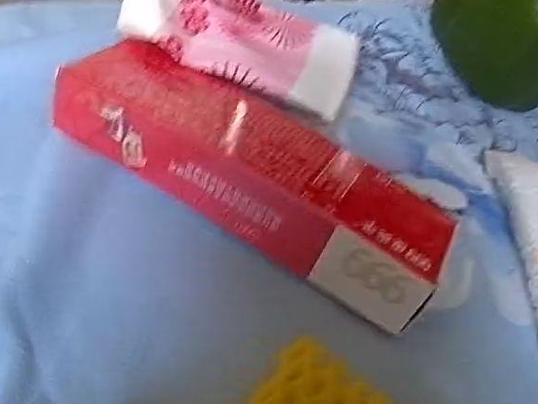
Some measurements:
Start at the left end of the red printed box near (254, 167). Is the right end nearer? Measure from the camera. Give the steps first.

Ends: right (434, 288); left (65, 59)
Axis, left to right (right, down, forward): x=0.83, y=0.53, z=-0.18
Result: yes

